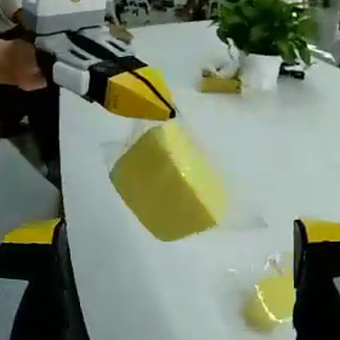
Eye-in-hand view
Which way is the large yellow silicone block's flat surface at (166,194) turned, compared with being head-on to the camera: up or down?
down
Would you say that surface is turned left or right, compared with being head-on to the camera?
left
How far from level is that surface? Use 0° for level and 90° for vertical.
72°
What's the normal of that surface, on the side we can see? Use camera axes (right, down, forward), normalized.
[-0.49, 0.36, -0.80]
